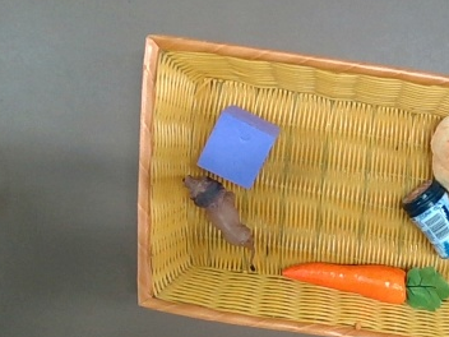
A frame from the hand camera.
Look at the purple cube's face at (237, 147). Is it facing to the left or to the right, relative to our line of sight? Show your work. Normal (right, down, forward): [-0.22, 0.16, -0.96]
Result: to the left
